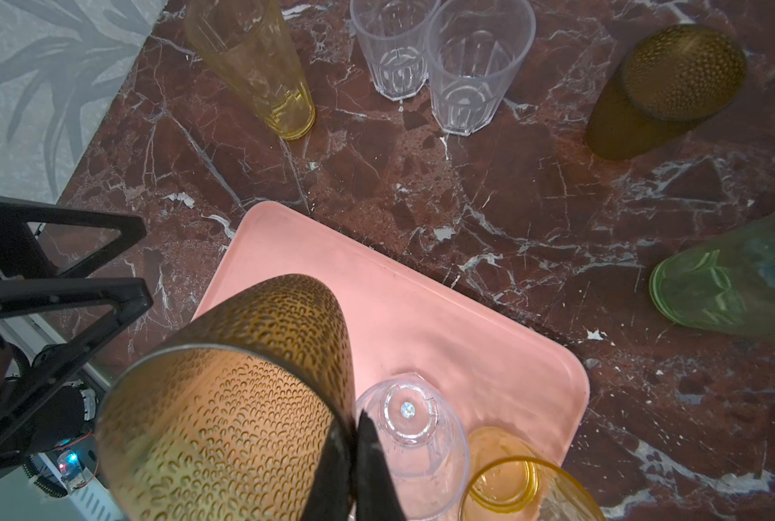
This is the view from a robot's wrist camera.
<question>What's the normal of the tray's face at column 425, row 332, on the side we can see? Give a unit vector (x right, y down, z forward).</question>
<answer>x=-0.11, y=-0.18, z=-0.98</answer>
